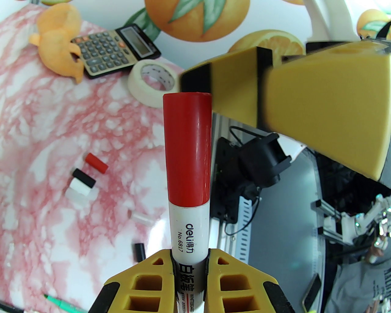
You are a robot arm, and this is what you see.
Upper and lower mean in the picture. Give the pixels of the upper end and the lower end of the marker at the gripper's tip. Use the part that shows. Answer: <186, 92> and <191, 312>
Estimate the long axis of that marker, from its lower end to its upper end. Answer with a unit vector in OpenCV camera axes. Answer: [-0.01, -0.98, -0.21]
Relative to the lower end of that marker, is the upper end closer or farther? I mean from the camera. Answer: Closer.
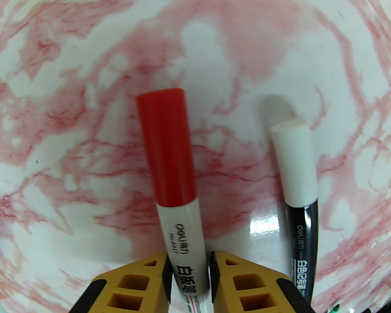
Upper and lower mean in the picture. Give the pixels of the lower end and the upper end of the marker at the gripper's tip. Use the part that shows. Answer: <199, 312> and <159, 90>
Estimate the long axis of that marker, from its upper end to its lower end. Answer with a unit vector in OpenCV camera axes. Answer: [0.13, 0.97, 0.23]
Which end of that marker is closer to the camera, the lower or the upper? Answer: Upper.
